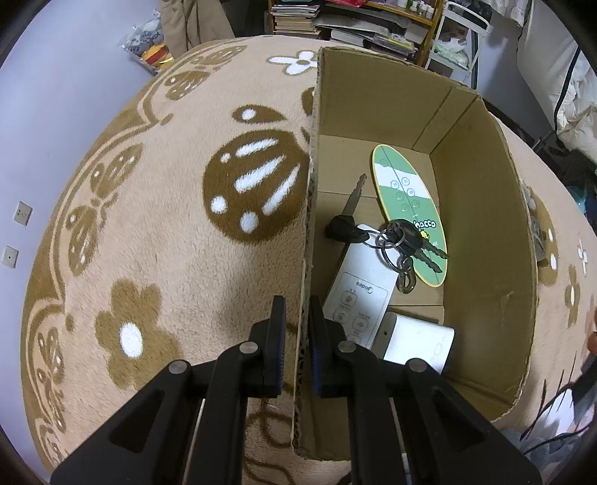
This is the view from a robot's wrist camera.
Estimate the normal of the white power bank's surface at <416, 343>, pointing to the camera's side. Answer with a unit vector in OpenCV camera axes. (0.00, -0.25, -0.97)
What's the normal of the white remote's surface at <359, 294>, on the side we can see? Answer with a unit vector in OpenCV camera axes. (0.00, -0.26, -0.96)
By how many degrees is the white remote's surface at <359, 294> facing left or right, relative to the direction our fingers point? 2° left
